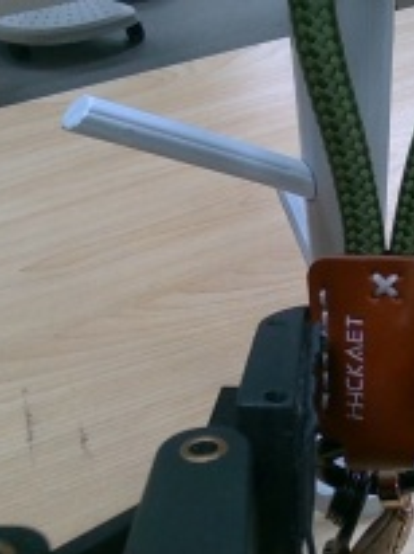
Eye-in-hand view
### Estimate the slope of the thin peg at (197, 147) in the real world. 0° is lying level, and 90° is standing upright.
34°

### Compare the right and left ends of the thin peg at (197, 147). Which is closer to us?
left

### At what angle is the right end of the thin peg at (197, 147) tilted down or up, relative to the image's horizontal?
16° down

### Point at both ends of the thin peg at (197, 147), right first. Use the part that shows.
(317, 181) and (64, 109)

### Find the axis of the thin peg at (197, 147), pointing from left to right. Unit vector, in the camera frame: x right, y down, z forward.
x=0.85, y=0.10, z=0.51

